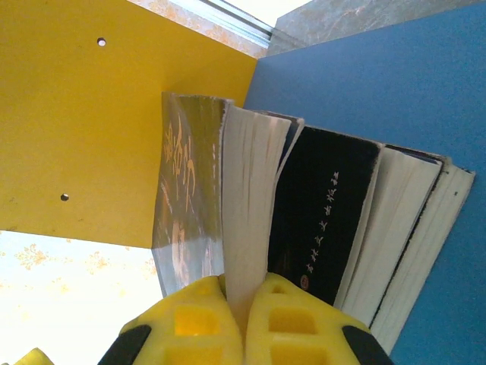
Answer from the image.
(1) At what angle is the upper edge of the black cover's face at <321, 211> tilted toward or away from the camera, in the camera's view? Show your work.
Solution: Normal (right, down, forward): x=-0.89, y=-0.05, z=-0.45
Result: 0 degrees.
